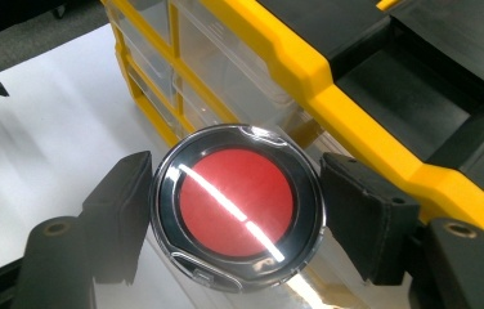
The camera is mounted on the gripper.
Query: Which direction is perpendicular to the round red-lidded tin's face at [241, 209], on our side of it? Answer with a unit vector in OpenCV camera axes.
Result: (0.10, -0.21, -0.97)
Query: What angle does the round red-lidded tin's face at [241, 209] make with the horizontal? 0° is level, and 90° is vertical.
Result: 12 degrees
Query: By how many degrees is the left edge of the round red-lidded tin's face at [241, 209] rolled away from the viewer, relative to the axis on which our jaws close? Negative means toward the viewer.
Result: 1
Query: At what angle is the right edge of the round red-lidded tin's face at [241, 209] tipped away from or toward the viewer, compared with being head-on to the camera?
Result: away by 5 degrees
